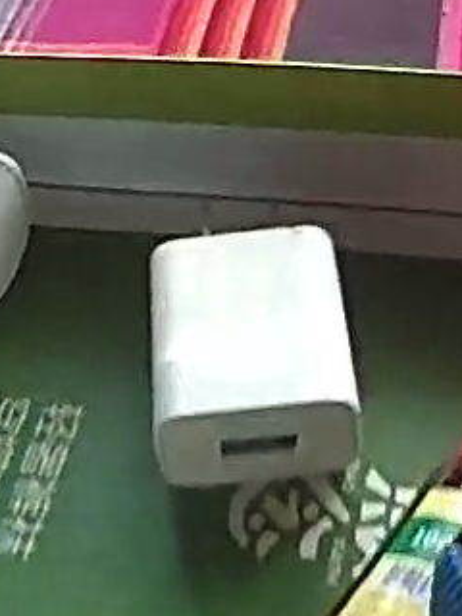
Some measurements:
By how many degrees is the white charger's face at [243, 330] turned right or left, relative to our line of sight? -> Left by 5°
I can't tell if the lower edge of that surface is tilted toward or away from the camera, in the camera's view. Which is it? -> Toward
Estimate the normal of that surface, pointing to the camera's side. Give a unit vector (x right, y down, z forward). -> x=-0.07, y=-0.65, z=-0.75
